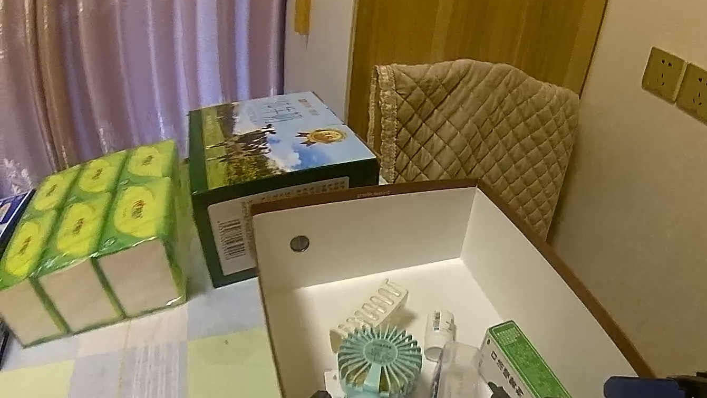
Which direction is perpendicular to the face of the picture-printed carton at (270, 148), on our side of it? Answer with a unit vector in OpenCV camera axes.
(0.03, -0.84, -0.54)

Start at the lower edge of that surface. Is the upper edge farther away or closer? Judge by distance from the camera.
farther away

